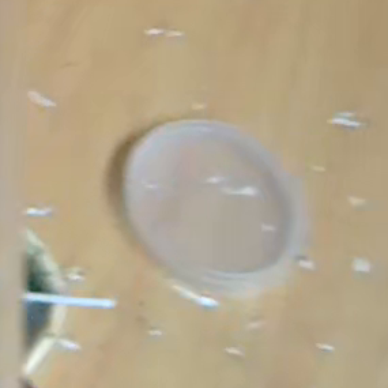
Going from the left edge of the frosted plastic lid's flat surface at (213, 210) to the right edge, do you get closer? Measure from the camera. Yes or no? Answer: no
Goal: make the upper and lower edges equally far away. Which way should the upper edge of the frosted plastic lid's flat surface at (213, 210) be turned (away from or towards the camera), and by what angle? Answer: turn it 24° towards the camera
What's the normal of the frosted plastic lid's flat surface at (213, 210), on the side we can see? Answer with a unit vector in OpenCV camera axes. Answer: (0.18, -0.41, -0.89)
